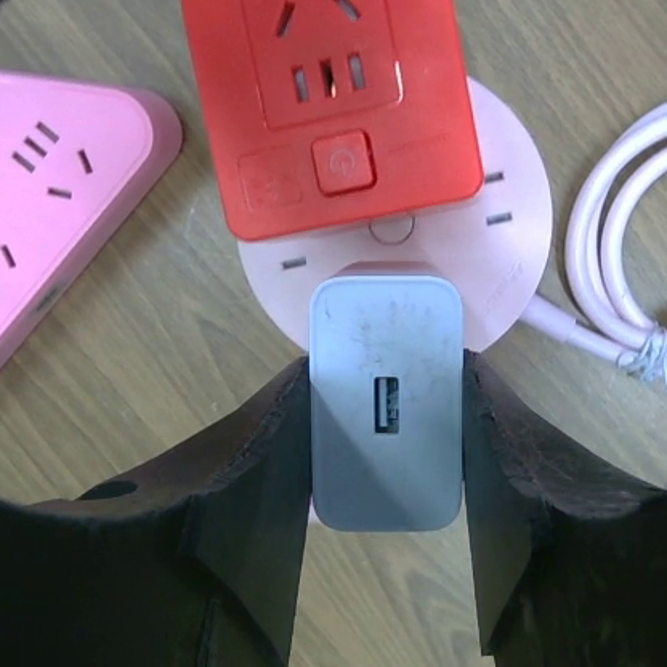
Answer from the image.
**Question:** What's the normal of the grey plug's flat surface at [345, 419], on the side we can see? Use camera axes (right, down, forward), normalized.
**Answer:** (-0.11, 0.15, -0.98)

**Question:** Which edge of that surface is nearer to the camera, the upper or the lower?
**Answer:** The upper edge

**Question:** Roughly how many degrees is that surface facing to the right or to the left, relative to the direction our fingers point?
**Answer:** 1° to the right

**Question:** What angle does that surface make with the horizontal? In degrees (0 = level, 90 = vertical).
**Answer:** 6°

